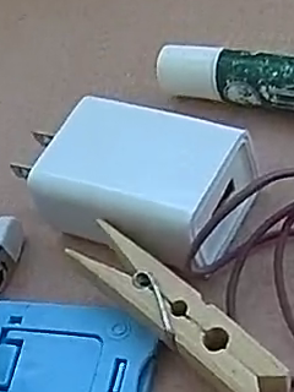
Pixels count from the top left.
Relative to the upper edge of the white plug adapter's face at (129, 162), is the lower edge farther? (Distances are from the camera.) no
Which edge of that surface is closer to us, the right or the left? right
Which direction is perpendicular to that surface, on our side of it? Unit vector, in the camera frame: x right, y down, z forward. x=-0.26, y=-0.63, z=-0.73
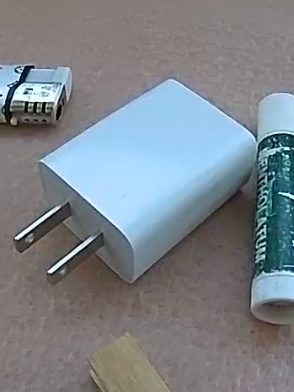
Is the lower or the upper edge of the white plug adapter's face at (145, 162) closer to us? lower
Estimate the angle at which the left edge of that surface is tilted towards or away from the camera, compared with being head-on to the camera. towards by 5°
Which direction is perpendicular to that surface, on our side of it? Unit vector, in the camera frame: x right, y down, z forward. x=0.07, y=-0.58, z=-0.81
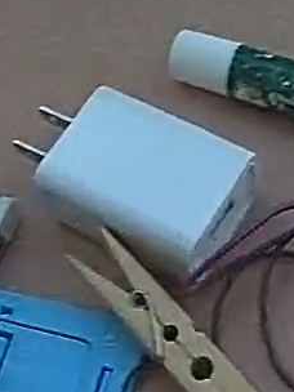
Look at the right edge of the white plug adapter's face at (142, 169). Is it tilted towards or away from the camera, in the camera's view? towards
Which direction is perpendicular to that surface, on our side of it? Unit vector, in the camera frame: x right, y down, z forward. x=-0.12, y=-0.51, z=-0.85
